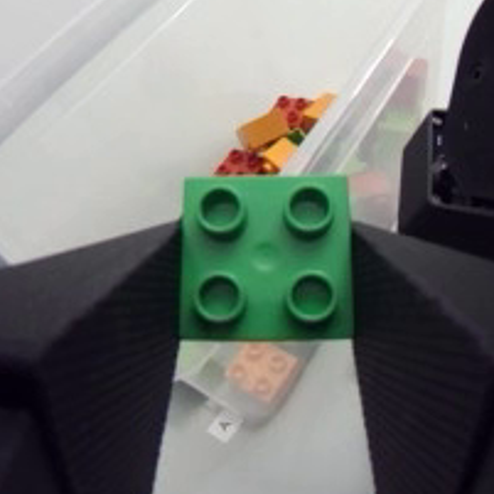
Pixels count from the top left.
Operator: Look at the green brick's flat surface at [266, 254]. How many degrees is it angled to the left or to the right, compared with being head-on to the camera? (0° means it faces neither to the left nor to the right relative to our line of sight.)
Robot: 2° left
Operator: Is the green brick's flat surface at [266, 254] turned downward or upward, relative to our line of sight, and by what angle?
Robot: 2° up
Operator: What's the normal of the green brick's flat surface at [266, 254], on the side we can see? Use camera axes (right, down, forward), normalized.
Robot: (-0.06, -0.05, -1.00)
